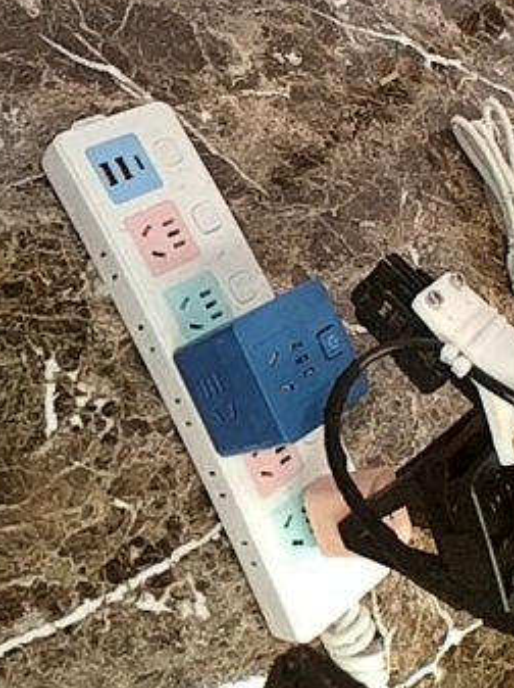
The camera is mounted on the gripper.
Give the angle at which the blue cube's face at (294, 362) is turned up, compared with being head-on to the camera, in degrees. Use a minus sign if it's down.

15

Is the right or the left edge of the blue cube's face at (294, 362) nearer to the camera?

Left.

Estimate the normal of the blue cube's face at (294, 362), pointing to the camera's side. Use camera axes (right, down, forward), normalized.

(0.53, -0.23, -0.82)

